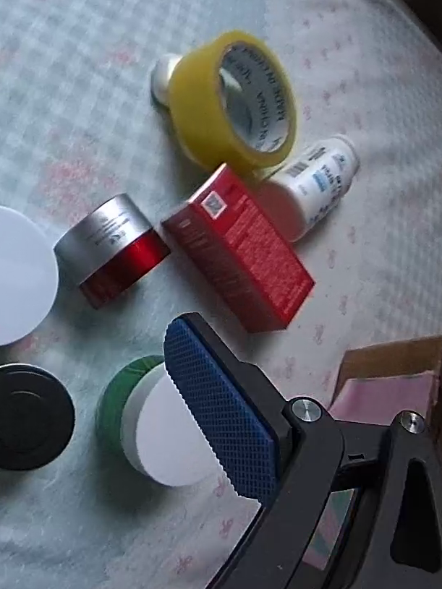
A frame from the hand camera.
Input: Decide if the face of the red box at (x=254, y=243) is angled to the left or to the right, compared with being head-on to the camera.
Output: Right
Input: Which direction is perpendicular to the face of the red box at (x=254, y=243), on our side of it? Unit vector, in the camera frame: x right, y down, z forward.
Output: [0.54, -0.10, -0.84]
